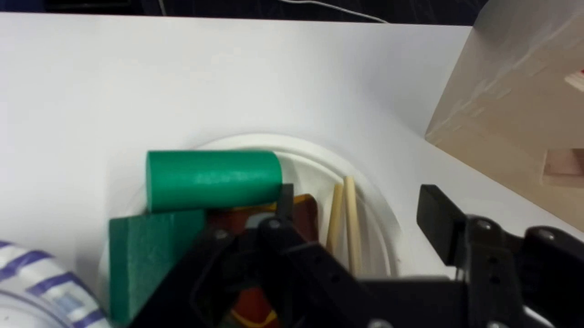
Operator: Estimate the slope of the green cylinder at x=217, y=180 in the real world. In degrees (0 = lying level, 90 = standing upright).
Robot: 7 degrees
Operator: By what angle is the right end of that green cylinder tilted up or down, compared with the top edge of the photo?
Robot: 4 degrees up
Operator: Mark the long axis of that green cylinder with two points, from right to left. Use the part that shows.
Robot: x=281, y=175 and x=146, y=185
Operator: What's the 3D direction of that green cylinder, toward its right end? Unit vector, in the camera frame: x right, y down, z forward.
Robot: (0.95, -0.06, 0.32)
